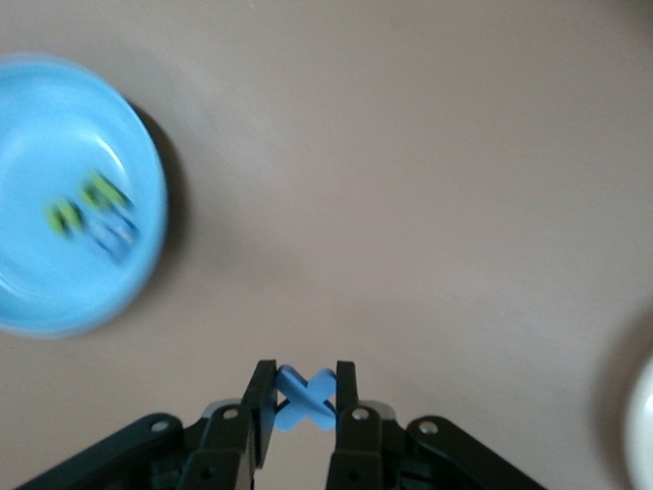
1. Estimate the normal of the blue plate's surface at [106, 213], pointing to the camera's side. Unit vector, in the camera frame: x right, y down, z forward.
(-0.11, 0.01, -0.99)
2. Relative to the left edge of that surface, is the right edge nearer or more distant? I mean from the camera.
nearer
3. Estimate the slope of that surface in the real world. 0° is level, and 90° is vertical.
3°
